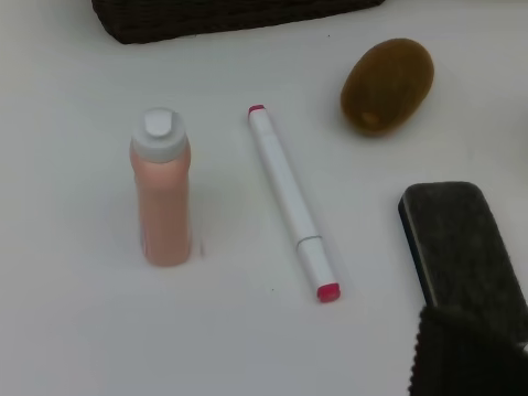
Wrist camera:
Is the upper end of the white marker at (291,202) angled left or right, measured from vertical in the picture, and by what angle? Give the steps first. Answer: Ends: upper (254,105); lower (330,301)
Result: Left by 21°.
